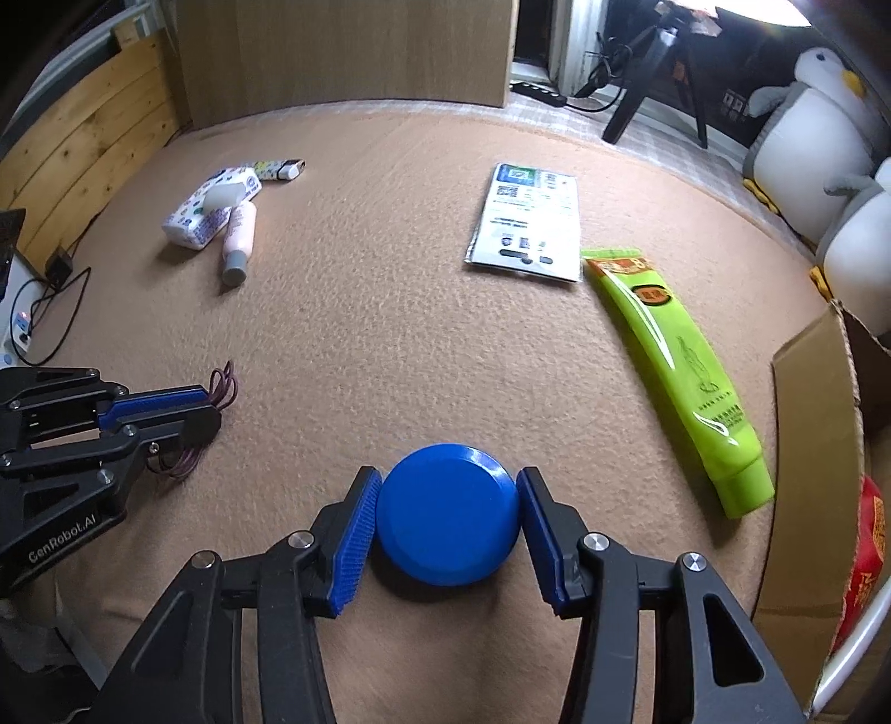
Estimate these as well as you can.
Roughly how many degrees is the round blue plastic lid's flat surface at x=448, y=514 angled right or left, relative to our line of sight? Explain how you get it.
Normal (right, down, forward): (-0.05, -0.35, -0.93)
Result: 2° left

